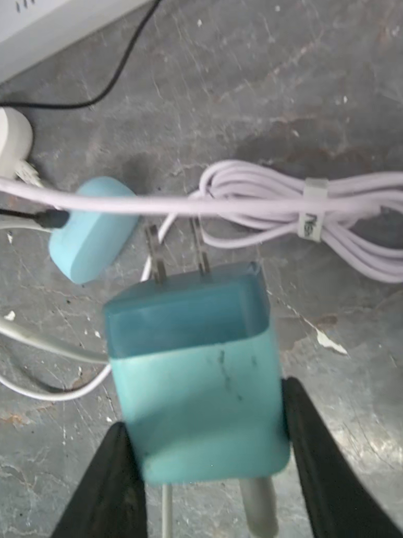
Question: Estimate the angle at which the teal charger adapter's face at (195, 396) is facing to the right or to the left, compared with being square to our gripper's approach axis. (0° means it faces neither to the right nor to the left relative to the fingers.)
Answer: 2° to the left

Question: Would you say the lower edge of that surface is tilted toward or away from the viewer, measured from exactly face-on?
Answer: away from the viewer

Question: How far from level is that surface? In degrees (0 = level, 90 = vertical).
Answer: 20°

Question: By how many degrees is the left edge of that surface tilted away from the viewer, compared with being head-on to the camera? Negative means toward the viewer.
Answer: 6

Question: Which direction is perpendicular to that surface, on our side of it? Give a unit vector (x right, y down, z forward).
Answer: [-0.08, 0.15, -0.98]

